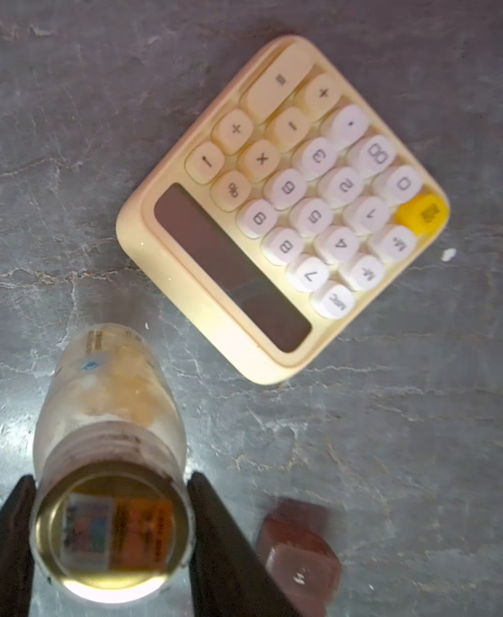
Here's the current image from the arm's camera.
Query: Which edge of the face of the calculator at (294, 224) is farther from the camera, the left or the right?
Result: the right edge
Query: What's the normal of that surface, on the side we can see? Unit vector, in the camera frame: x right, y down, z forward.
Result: [0.32, 0.20, -0.93]
